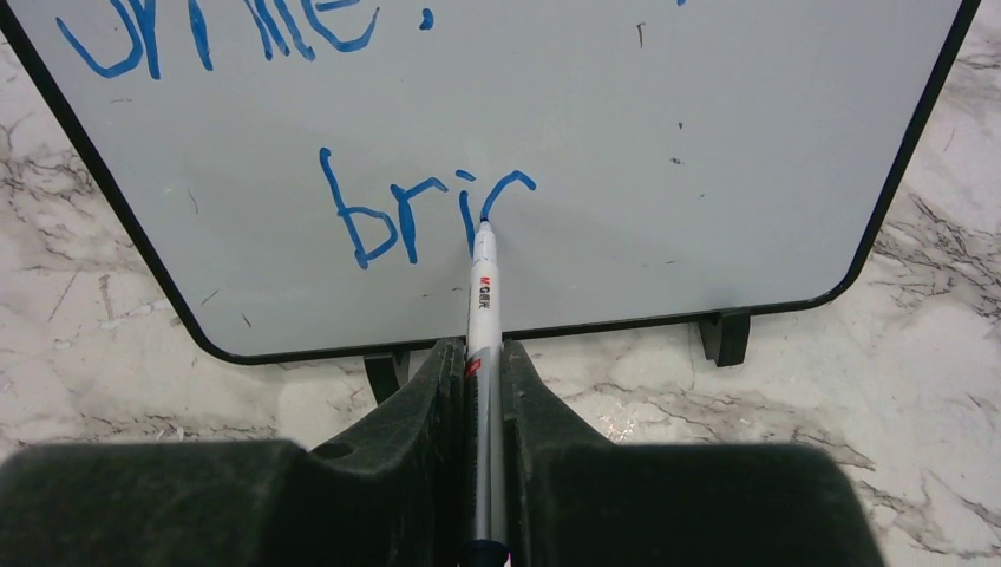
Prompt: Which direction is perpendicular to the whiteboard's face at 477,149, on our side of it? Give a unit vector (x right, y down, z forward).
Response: [0.04, 0.60, -0.80]

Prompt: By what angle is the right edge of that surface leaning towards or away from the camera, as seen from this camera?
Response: 0°

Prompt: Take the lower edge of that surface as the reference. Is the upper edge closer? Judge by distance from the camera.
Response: yes

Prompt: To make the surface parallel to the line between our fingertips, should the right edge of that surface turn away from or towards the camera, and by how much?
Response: turn it 2° towards the camera

